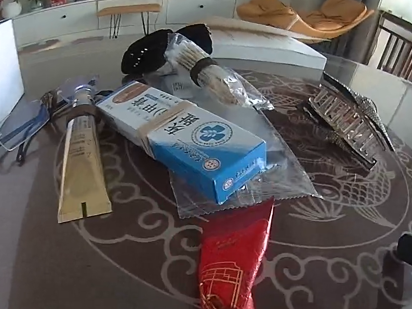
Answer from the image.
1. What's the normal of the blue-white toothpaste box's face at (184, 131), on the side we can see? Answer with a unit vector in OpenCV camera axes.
(-0.16, -0.72, -0.68)
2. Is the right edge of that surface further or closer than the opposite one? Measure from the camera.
closer
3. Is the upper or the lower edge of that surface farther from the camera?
upper
